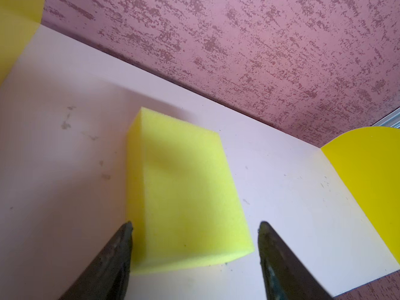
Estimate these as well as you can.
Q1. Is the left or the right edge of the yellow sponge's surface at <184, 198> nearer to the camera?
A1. Left.

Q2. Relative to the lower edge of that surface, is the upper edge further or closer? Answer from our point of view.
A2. Further.

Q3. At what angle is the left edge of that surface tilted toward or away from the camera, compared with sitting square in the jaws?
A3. Toward by 34 degrees.

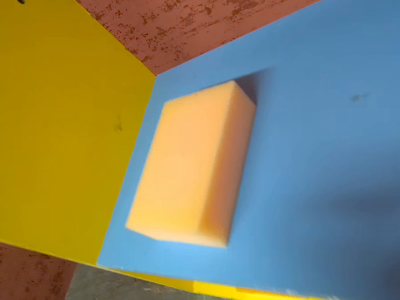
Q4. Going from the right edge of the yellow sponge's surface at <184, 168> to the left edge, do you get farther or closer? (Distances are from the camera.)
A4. Farther.

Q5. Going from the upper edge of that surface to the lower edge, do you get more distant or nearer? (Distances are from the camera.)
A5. Nearer.

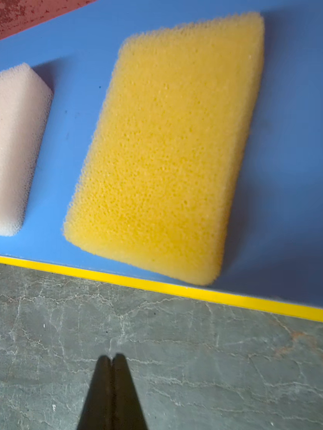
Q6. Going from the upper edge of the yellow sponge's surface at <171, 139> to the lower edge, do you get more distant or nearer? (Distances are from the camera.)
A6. Nearer.

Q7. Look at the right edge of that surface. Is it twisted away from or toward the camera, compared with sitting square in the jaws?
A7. Toward.

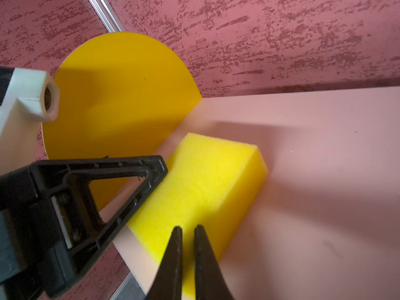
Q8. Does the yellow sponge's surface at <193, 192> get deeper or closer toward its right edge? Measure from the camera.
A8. Closer.

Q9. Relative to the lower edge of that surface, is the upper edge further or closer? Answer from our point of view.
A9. Further.

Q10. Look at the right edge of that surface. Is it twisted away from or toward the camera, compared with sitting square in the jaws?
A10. Toward.

